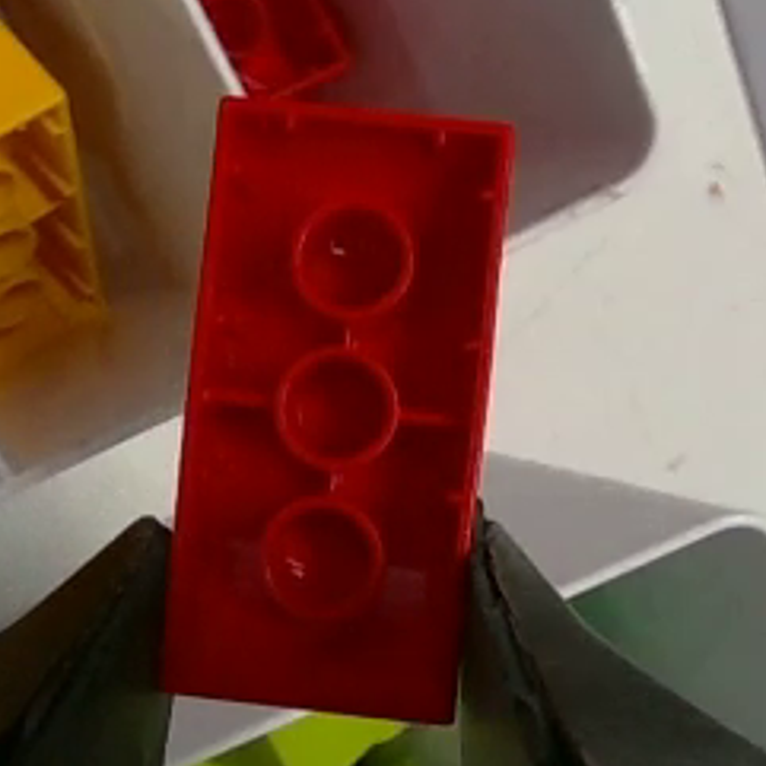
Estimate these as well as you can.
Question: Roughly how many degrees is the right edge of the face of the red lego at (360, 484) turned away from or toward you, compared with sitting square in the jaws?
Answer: Away by 1 deg

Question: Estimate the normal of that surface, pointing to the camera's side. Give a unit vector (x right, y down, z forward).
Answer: [0.03, -0.07, -1.00]

